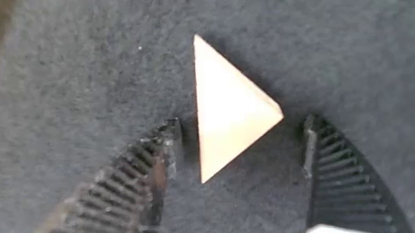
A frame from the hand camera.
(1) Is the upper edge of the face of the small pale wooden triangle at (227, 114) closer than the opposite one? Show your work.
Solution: Normal (right, down, forward): (-0.01, 0.51, -0.86)
Result: Yes.
